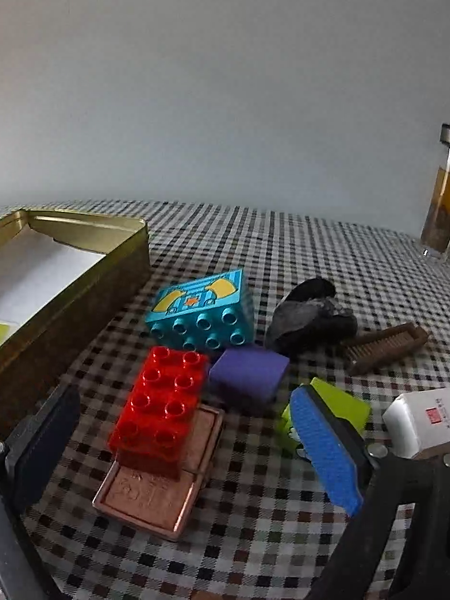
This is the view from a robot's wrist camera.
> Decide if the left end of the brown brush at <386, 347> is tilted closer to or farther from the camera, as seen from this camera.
Closer to the camera
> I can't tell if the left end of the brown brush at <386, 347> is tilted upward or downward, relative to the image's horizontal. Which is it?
Downward
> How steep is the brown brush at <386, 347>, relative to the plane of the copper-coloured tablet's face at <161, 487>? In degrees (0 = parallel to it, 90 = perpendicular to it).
2°
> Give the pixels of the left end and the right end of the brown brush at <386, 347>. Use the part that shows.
<342, 362> and <429, 330>
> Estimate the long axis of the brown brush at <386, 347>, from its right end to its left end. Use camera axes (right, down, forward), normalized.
[-0.95, 0.14, -0.28]
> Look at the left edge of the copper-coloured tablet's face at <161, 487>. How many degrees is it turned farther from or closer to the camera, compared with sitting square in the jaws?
1° closer to the camera
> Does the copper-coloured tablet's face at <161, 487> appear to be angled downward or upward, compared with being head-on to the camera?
Upward
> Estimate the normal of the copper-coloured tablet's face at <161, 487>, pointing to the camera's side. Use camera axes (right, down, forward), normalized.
[0.11, -0.77, -0.63]
